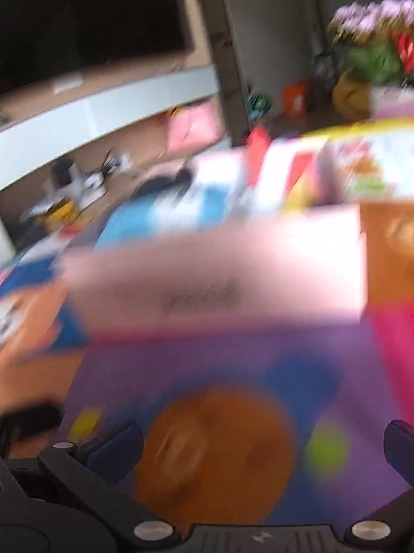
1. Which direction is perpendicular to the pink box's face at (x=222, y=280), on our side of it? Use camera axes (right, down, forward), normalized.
(-0.22, 0.50, -0.84)
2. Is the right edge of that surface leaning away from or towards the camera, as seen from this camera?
towards
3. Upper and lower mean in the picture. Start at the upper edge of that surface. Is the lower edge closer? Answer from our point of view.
no
